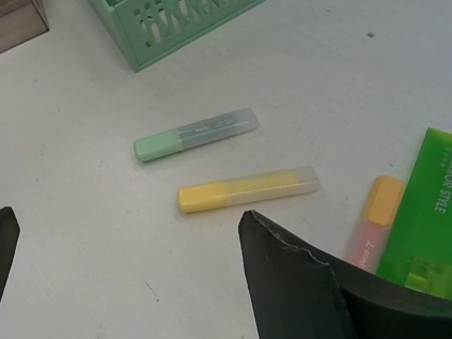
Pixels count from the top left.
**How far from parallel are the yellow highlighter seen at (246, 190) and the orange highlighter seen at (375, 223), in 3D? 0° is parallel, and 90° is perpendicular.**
55°

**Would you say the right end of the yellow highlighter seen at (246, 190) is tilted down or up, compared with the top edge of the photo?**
up

